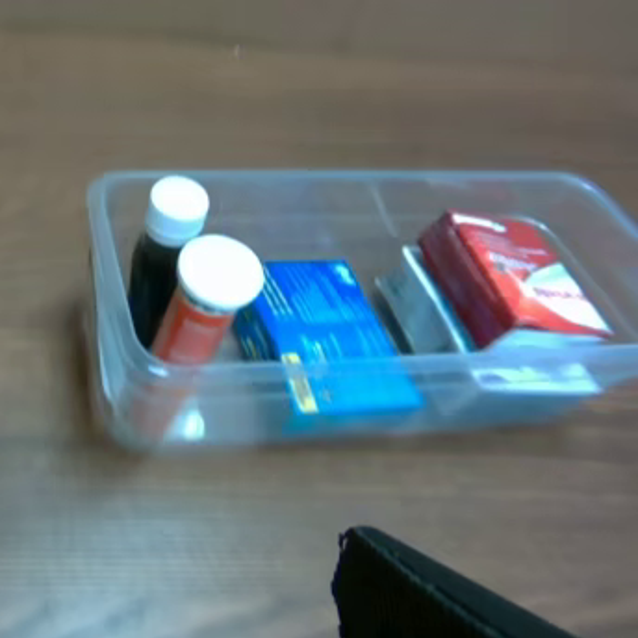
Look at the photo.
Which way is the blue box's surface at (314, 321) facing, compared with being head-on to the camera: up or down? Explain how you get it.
Normal (right, down, forward): x=0.40, y=-0.65, z=-0.65
Result: Up

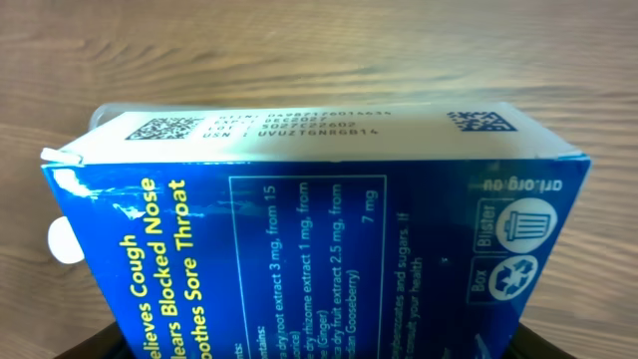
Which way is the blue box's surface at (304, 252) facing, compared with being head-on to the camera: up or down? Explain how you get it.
Normal (right, down, forward): x=-0.03, y=0.36, z=-0.93
Result: Down

